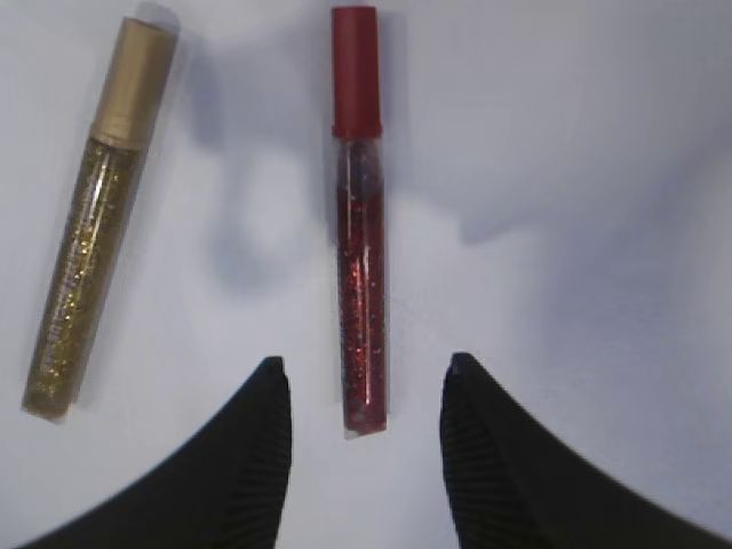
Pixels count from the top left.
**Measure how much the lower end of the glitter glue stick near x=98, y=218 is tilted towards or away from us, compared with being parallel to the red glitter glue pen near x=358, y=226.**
away from us by 11°

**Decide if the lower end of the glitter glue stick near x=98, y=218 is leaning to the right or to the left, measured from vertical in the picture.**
to the left

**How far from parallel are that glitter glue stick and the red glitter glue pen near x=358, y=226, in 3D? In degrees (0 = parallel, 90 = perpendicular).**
23°

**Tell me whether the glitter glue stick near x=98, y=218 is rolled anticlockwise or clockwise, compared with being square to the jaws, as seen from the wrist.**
clockwise

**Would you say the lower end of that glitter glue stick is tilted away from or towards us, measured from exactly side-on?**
away from us

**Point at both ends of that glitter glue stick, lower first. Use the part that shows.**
x=44, y=420 and x=149, y=24

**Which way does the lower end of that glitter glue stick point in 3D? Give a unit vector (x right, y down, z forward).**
[-0.38, 0.86, 0.33]

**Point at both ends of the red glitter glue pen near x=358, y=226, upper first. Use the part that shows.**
x=353, y=7 and x=363, y=435

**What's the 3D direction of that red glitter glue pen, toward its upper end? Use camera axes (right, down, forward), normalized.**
[-0.02, -0.94, -0.34]

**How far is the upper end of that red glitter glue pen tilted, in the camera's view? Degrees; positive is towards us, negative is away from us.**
17

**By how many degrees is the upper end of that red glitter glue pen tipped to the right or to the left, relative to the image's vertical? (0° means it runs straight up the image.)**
to the left by 1°

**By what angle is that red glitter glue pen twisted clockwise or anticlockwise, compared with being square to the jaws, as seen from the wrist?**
anticlockwise by 1°

